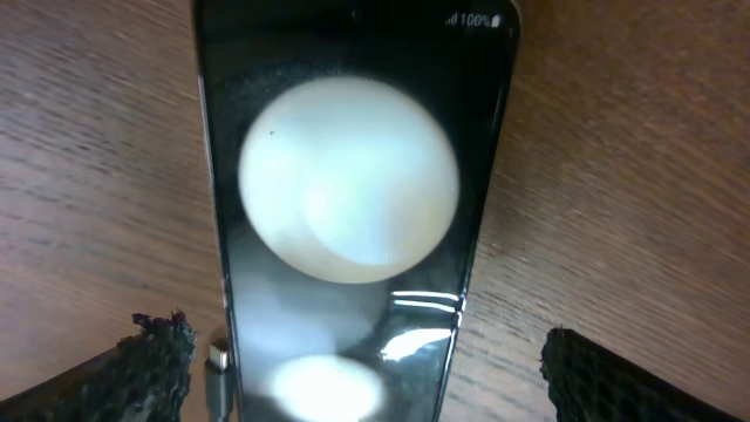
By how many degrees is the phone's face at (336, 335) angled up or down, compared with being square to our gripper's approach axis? 2 degrees up.
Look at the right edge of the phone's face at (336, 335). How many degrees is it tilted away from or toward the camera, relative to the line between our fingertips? 1 degree toward the camera.
